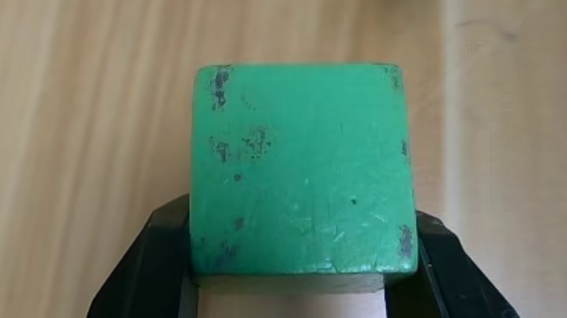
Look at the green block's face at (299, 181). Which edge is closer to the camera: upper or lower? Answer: Lower
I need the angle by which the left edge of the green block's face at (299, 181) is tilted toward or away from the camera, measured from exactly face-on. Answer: Toward by 4 degrees
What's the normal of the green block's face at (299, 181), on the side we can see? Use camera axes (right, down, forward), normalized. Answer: (0.03, -0.31, -0.95)
